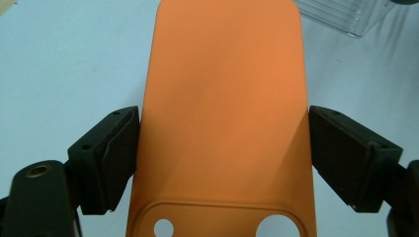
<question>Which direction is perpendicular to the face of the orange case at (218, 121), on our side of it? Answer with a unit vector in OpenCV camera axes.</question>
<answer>x=0.00, y=-0.26, z=-0.97</answer>
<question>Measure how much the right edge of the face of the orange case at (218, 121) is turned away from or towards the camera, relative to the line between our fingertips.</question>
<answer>0 degrees</answer>
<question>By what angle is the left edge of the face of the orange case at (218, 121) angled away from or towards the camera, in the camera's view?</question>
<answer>2 degrees towards the camera</answer>
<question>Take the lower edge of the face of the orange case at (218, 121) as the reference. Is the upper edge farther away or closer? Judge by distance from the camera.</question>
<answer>farther away</answer>
